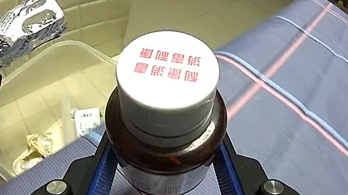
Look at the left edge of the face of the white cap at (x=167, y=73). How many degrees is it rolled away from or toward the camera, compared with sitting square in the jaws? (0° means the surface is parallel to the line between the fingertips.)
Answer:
1 degree away from the camera
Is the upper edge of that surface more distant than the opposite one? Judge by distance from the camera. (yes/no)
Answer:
yes
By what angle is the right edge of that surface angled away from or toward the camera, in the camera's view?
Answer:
1 degree toward the camera
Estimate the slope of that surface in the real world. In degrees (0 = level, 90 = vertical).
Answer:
14 degrees
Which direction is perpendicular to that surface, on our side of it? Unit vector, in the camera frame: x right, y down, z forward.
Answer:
(0.01, -0.51, -0.86)
